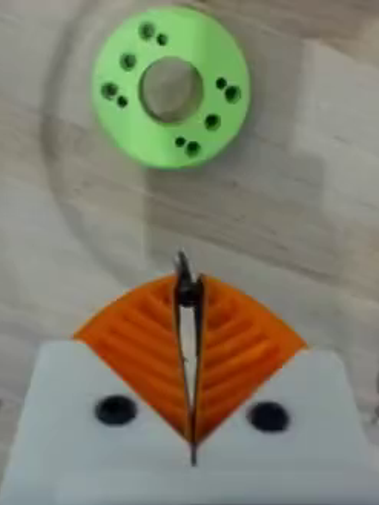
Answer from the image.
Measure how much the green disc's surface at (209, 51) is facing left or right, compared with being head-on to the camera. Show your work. Normal (right, down, forward): [0.05, 0.37, -0.93]
Result: 4 degrees right
